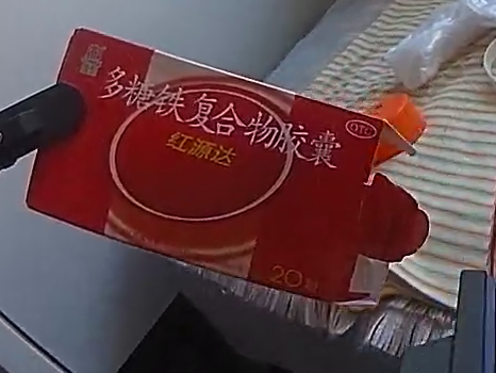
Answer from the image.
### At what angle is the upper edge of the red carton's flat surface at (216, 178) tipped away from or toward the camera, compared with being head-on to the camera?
3° toward the camera

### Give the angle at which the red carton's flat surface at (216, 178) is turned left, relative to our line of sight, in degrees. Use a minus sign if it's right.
6

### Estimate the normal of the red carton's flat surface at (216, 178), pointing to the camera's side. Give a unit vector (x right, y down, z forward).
[-0.06, 0.07, -1.00]

